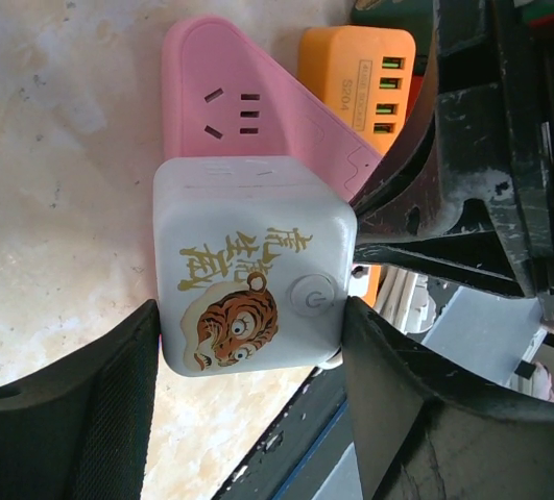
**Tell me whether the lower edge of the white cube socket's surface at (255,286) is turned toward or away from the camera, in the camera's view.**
Away.

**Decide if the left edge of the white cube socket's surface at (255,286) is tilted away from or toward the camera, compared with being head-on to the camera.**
Toward.

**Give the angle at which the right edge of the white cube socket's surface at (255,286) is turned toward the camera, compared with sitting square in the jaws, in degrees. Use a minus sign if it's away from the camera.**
-10

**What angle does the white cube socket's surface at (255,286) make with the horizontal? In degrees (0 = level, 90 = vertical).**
31 degrees.

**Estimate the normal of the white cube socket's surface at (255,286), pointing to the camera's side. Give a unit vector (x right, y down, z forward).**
[0.22, 0.37, -0.90]

